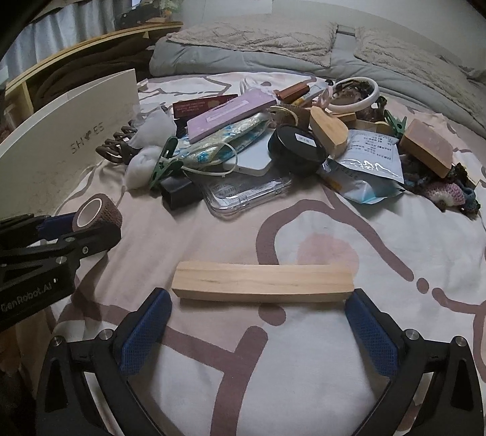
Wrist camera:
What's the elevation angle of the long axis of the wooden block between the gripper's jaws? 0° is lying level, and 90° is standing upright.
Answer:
2°
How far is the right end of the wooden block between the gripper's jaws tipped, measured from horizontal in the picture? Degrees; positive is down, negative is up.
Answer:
1
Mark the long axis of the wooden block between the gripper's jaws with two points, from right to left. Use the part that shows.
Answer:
(353, 282) and (172, 278)
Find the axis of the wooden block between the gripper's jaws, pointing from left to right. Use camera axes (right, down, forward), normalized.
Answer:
[1.00, 0.02, -0.10]
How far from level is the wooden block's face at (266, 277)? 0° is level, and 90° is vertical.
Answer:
3°
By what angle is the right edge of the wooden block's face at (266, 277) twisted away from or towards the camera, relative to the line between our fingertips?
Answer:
0°
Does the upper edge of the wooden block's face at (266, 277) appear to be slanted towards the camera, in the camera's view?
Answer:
No
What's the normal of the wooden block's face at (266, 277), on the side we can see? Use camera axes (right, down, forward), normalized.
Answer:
[-0.06, -0.64, -0.77]
